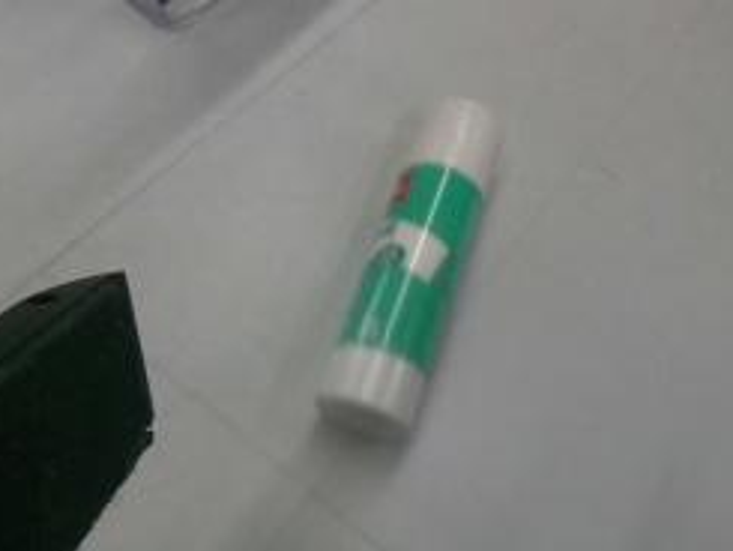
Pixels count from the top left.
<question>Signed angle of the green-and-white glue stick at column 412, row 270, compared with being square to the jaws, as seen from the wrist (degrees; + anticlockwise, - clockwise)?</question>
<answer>-21</answer>
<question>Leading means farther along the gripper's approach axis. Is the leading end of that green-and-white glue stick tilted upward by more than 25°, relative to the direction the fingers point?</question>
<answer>yes</answer>
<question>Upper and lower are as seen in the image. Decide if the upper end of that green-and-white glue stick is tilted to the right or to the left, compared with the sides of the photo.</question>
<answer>right</answer>
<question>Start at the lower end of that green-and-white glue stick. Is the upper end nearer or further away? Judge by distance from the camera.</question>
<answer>further away</answer>
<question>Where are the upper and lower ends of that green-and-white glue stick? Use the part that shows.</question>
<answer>column 471, row 101 and column 356, row 430</answer>
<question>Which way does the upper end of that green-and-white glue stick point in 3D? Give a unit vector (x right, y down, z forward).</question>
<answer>(0.32, -0.83, 0.45)</answer>
